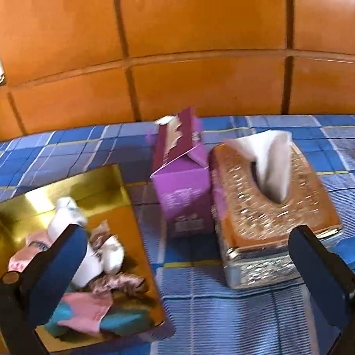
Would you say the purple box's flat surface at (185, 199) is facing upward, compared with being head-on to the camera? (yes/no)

No

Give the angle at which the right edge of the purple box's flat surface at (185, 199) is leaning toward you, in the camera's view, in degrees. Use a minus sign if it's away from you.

-5

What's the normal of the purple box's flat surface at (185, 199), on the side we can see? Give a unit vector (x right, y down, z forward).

(0.04, 0.66, -0.75)

